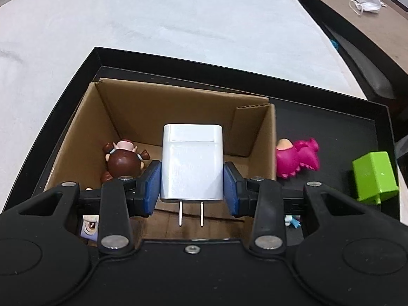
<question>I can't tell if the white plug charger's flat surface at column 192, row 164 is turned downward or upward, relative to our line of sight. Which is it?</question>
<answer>up</answer>
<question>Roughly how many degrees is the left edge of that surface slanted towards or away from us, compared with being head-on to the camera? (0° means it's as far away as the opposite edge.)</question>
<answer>away by 2°</answer>
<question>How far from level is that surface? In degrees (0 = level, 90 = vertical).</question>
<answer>5°</answer>
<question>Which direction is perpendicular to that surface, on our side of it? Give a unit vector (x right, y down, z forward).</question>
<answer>[0.01, -0.37, -0.93]</answer>
